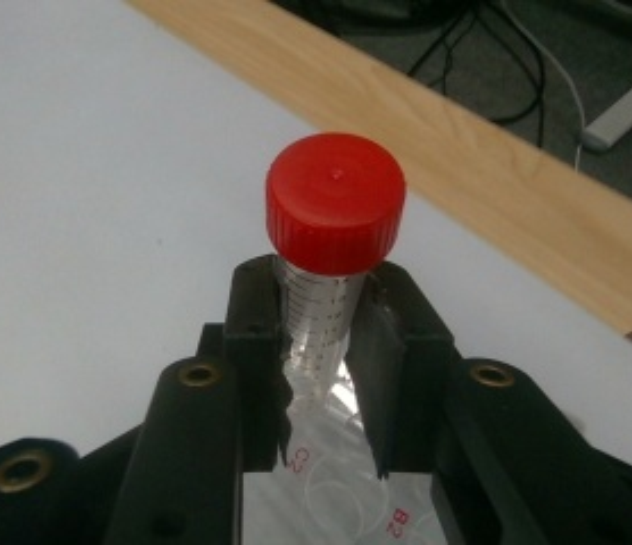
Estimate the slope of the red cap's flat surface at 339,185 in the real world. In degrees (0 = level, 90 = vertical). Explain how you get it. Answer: Normal (right, down, forward): (0.04, -0.51, -0.86)
Up: (0.06, -0.55, -0.84)
Result: 3°
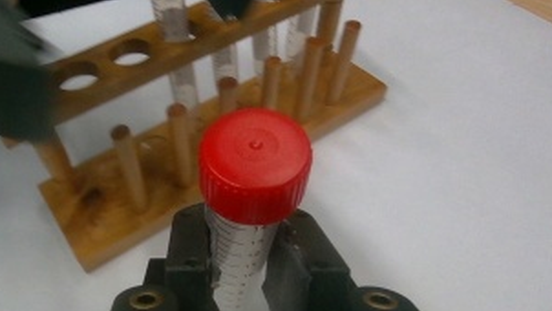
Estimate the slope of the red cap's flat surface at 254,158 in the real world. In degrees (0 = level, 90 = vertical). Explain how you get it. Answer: Normal (right, down, forward): (0.12, -0.50, -0.86)
Up: (0.08, -0.69, -0.72)
Result: 13°
